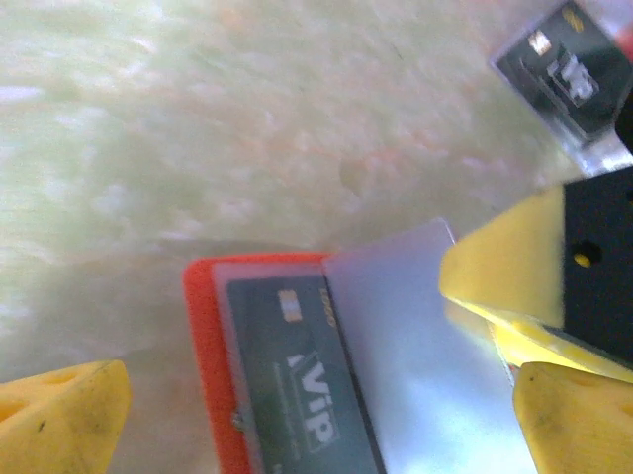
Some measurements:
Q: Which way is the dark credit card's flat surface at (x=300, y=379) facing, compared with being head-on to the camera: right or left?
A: right
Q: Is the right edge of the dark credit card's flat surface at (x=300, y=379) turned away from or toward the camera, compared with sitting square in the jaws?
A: away from the camera
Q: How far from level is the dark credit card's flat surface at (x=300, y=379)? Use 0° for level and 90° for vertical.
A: 22 degrees
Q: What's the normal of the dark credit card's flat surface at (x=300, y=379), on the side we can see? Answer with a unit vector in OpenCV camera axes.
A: x=0.65, y=-0.36, z=-0.67
